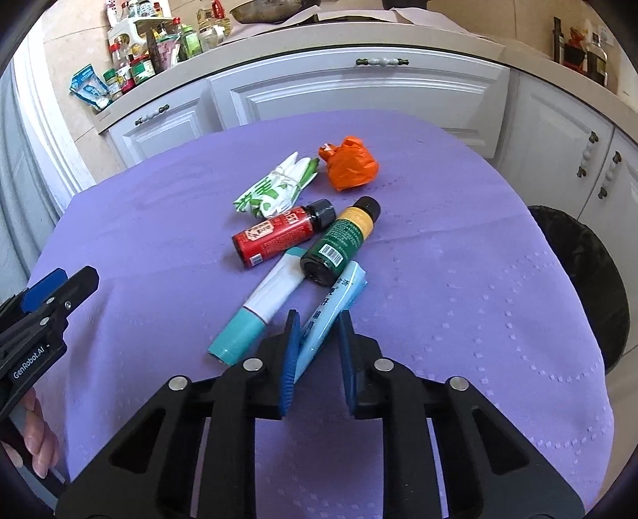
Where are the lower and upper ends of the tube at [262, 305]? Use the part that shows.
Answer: [220, 361] and [304, 250]
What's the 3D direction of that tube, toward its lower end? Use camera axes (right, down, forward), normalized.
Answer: [-0.44, 0.63, -0.64]
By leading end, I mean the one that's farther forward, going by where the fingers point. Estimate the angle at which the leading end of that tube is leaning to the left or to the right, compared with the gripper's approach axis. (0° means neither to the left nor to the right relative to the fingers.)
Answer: 29° right
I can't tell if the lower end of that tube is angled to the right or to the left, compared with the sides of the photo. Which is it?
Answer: Left
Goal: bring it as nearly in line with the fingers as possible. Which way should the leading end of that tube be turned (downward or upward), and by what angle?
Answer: Turn it 29° down
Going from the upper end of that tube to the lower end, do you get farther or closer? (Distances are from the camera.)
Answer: Closer
